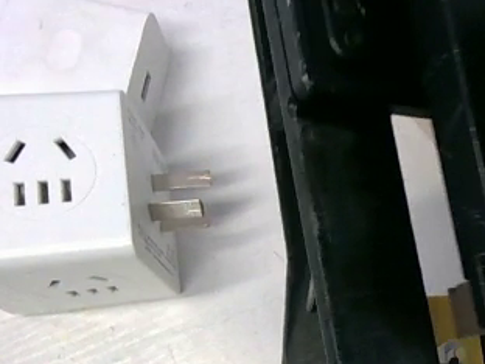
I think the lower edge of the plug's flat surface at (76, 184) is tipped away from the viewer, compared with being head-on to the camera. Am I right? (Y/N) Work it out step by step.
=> Normal (right, down, forward): (-0.14, -0.42, -0.90)
Result: N
